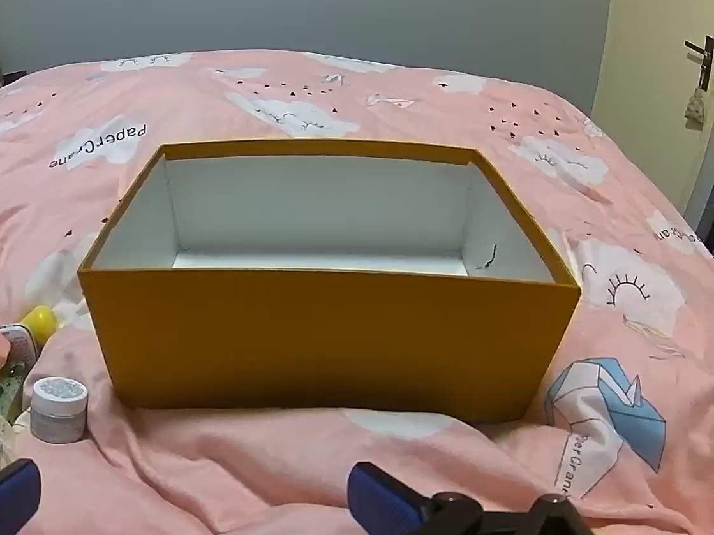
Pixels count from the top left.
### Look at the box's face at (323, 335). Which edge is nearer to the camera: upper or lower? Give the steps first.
Normal (right, down, forward): x=0.09, y=0.51, z=-0.86
Result: the upper edge

